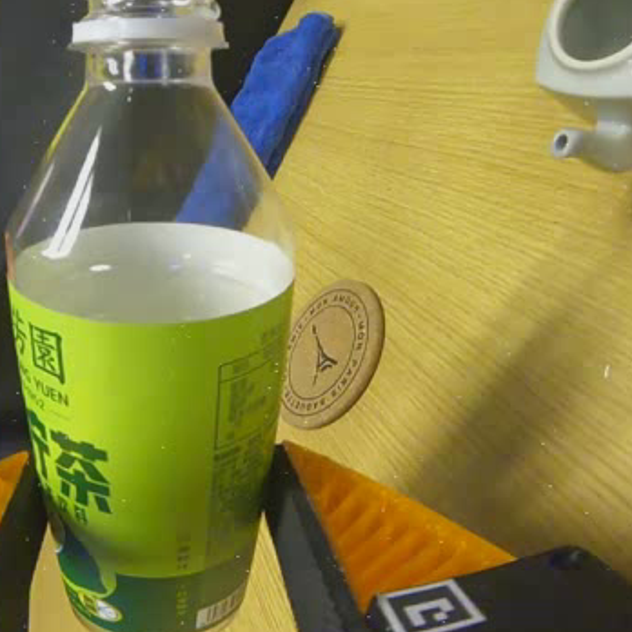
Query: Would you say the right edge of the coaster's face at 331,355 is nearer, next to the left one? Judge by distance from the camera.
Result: yes
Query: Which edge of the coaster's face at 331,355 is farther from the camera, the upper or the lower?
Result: the upper edge
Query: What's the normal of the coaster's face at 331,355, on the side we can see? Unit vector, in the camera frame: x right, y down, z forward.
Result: [-0.77, -0.32, -0.55]
